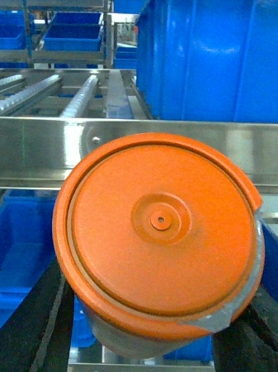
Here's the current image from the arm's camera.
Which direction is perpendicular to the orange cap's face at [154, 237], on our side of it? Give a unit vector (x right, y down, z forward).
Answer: (0.13, -0.22, -0.97)
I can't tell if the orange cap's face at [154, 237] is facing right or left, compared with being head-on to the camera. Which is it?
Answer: Right
